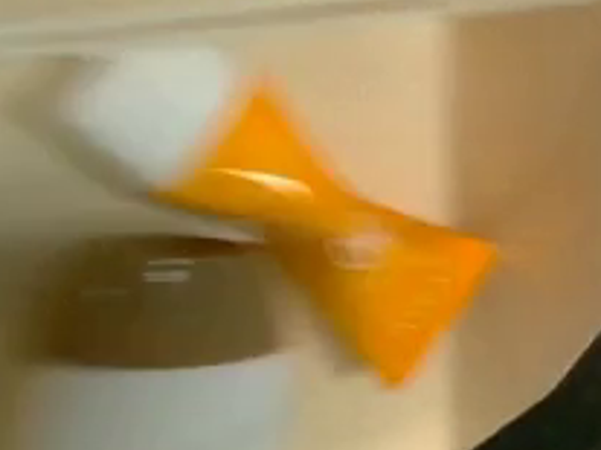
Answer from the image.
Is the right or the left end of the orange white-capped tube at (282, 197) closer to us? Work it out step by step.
Ends: right (447, 330); left (101, 50)
Axis, left to right (right, down, forward): x=0.67, y=0.56, z=0.49
Result: Left.

